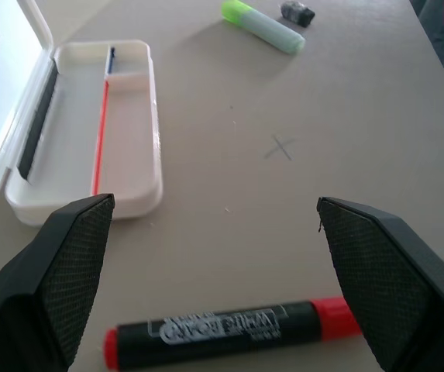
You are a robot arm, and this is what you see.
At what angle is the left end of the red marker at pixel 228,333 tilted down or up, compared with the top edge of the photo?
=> 8° down
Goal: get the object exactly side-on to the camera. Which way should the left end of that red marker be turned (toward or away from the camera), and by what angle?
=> Turn it 8° away from the camera
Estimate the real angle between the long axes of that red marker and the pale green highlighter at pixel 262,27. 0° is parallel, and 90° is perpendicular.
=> 53°
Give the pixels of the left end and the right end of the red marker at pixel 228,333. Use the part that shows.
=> 104,349 and 355,315
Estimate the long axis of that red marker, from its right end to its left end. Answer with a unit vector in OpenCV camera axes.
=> [-0.98, 0.10, -0.16]
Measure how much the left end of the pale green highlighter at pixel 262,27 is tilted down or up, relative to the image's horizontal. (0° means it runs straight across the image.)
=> 26° up
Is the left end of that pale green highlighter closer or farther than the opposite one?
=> Farther
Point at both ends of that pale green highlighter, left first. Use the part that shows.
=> 221,7 and 303,47
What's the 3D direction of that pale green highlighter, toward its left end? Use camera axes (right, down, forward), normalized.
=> [-0.73, -0.59, 0.34]
